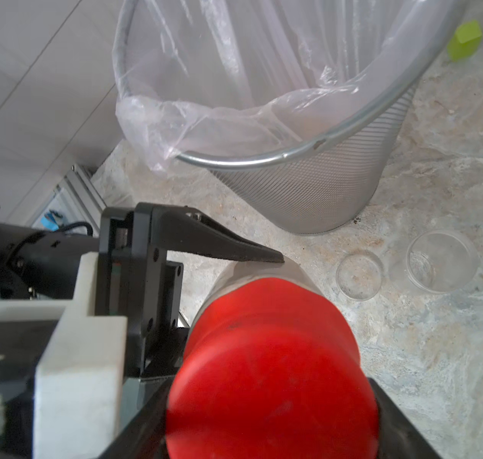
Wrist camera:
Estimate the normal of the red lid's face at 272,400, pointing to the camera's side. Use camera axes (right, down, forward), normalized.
(-0.07, 0.02, -1.00)

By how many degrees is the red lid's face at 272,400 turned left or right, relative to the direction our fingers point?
1 deg right

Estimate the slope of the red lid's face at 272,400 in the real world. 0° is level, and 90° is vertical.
24 deg

